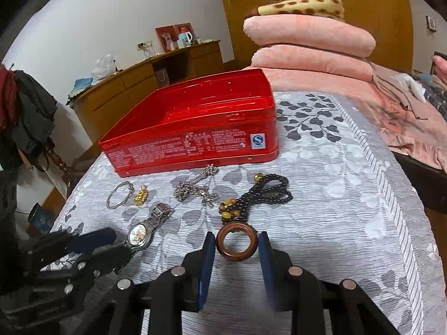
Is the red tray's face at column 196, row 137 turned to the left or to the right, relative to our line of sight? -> Left
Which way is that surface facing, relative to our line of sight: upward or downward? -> Down
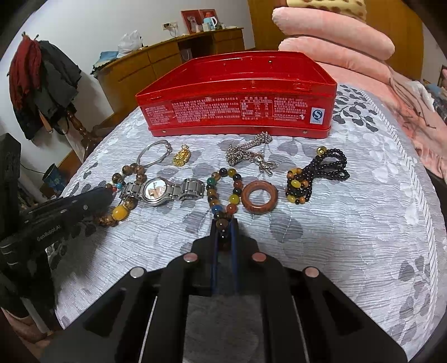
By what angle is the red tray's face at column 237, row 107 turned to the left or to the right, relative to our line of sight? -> 11 degrees left
